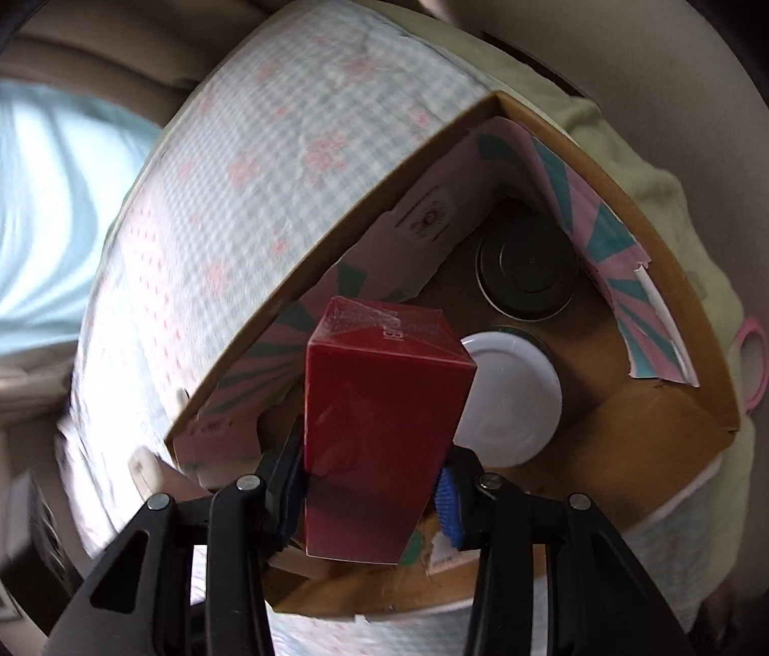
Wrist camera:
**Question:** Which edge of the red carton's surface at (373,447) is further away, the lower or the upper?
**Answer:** lower

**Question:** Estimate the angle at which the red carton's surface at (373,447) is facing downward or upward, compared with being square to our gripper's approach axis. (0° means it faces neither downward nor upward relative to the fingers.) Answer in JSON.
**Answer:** {"direction": "down", "degrees": 6}

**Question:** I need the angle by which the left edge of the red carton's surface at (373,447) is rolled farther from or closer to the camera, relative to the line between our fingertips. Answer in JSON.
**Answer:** {"direction": "farther", "degrees": 1}

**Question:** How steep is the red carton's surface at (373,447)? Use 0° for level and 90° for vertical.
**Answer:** 30 degrees

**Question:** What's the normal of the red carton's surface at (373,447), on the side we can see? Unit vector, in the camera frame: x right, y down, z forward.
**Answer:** [0.04, 0.31, -0.95]

